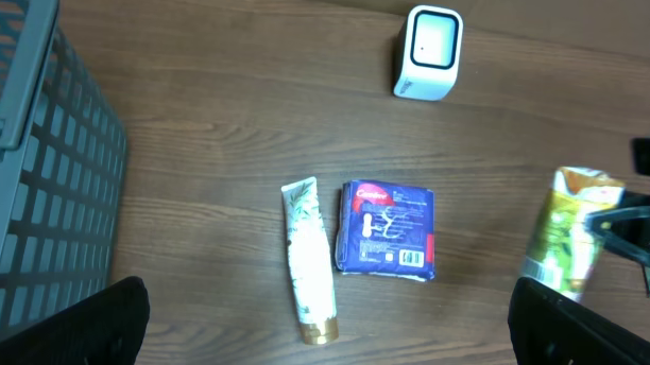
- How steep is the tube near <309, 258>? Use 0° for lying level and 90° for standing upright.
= 3 deg
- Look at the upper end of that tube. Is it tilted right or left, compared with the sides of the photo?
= left
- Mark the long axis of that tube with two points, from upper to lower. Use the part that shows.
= <296, 179> and <322, 344>
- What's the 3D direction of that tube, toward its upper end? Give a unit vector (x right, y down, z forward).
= x=-0.16, y=-0.98, z=0.15
